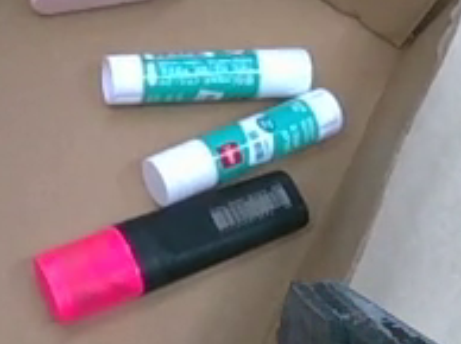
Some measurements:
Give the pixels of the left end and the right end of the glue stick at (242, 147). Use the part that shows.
(146, 187) and (339, 106)
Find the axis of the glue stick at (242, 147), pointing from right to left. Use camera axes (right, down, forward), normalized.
x=-0.83, y=0.36, z=-0.43
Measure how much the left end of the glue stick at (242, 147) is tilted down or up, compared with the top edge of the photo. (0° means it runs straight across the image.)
Down by 23 degrees.
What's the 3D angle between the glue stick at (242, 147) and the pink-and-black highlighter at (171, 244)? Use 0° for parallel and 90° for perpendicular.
3 degrees.
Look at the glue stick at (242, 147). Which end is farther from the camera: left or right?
Right.
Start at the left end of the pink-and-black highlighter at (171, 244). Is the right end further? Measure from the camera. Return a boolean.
True
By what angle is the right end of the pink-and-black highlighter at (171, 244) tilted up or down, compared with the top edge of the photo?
Up by 21 degrees.
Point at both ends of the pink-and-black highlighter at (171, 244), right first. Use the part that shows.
(301, 193) and (42, 294)
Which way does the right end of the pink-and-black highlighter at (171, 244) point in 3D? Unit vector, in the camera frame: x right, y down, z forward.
x=0.83, y=-0.31, z=0.46
